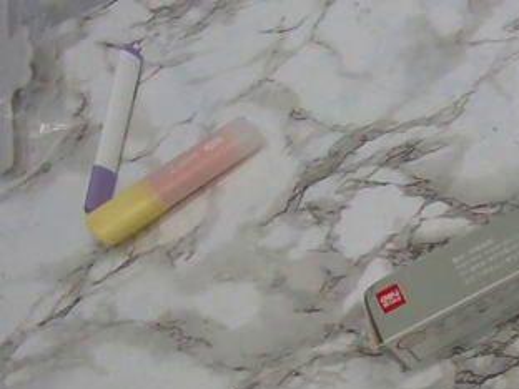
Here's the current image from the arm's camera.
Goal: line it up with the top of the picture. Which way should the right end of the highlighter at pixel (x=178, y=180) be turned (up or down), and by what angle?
turn it down by 34 deg

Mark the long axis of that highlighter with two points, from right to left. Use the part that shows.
(x=255, y=128) and (x=96, y=236)

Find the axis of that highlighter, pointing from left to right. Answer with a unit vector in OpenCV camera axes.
[0.80, -0.60, -0.02]

